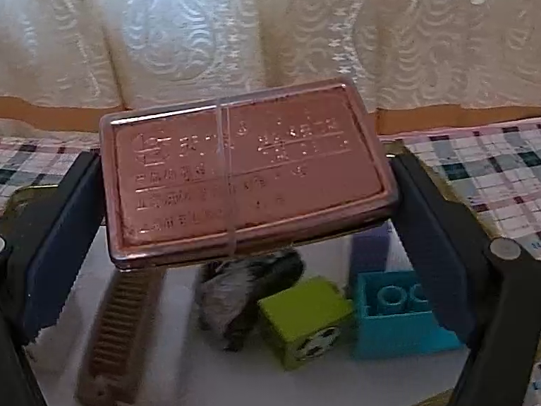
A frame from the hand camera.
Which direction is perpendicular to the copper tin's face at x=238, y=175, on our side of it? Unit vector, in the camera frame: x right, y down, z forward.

(0.04, -0.33, -0.94)

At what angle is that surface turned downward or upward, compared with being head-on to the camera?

23 degrees upward.

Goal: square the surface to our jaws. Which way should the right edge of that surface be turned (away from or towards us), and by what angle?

Turn it 1 degree away from us.

